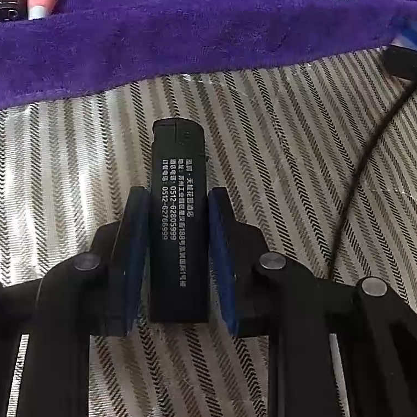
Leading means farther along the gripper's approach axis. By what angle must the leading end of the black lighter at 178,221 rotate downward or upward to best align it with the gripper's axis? Turn it downward by 45 deg.
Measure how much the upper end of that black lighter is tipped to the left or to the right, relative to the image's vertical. 0 deg.
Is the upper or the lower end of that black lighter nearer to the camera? The lower end.
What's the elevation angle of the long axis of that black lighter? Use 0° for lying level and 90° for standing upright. 4 deg.
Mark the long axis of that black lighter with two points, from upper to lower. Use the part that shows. 178,117 and 178,323
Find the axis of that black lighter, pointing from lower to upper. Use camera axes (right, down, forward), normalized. [-0.03, -0.97, 0.22]
